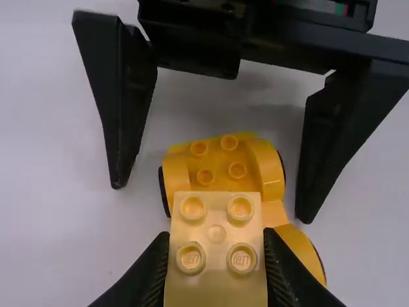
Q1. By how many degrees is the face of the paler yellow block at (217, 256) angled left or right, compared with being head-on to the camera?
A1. 0°

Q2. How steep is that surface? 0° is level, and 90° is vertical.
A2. 3°

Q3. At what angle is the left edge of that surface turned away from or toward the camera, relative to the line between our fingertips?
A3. 0°

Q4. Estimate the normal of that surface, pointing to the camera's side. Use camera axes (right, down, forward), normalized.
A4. x=-0.04, y=-0.49, z=-0.87

